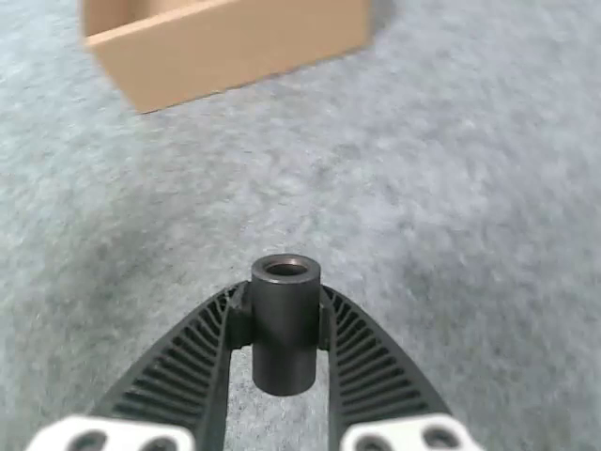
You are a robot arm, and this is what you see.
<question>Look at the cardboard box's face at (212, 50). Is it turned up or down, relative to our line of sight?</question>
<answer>Down</answer>
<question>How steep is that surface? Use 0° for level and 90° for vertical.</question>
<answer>90°</answer>
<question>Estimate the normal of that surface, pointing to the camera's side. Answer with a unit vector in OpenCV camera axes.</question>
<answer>(0.16, 0.86, -0.48)</answer>
